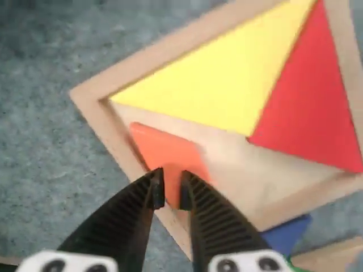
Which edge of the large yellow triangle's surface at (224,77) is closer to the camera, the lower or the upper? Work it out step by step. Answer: Normal (right, down, forward): x=0.06, y=0.39, z=-0.92
Result: upper
